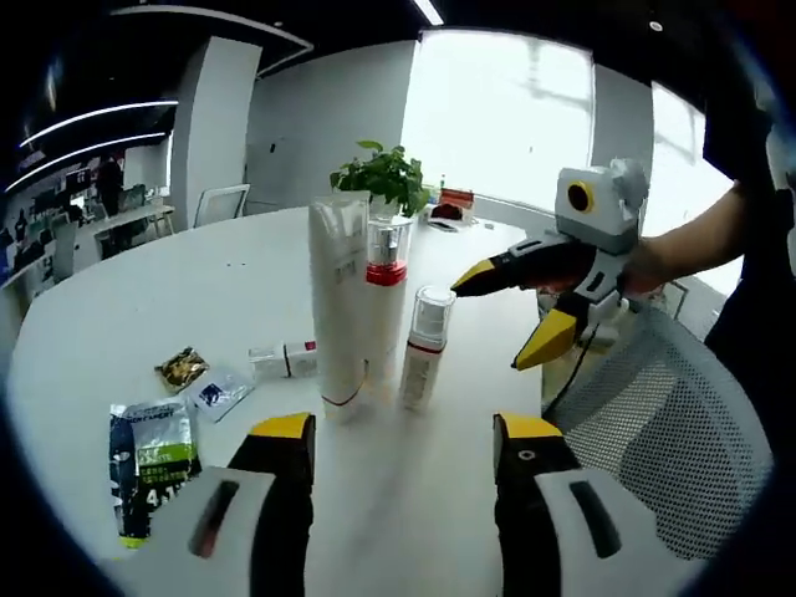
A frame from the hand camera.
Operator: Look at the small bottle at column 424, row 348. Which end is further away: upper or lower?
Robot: the lower end
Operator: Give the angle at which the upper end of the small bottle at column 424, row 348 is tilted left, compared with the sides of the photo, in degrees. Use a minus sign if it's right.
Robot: -10
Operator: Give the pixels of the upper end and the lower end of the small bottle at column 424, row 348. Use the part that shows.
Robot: column 434, row 286 and column 413, row 409
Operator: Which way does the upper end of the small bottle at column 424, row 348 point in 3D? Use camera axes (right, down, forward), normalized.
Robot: x=0.09, y=-0.91, z=-0.41
